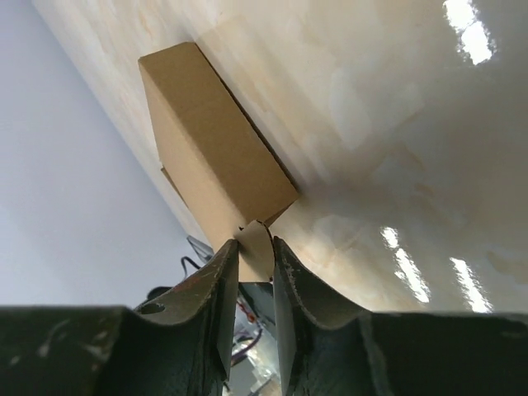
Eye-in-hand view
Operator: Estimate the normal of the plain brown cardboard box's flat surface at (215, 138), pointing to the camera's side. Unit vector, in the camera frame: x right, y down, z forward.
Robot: [0.16, -0.19, -0.97]
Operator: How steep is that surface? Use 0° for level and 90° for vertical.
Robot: 85 degrees
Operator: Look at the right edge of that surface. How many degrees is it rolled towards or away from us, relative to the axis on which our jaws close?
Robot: 8 degrees away
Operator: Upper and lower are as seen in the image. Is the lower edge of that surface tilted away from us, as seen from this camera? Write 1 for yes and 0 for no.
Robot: 0
